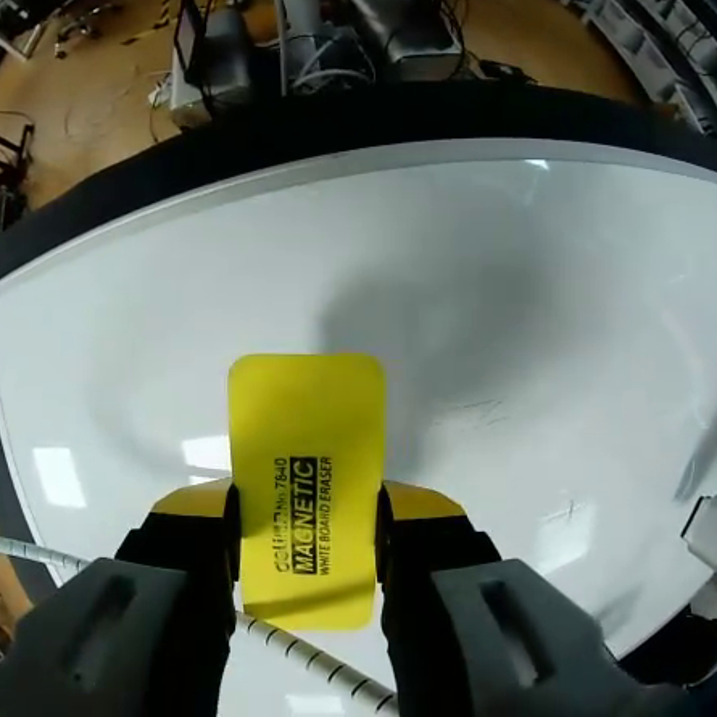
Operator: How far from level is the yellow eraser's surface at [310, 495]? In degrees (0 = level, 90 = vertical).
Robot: 7°
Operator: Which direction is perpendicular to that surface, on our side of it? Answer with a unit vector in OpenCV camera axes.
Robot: (0.10, -0.05, -0.99)
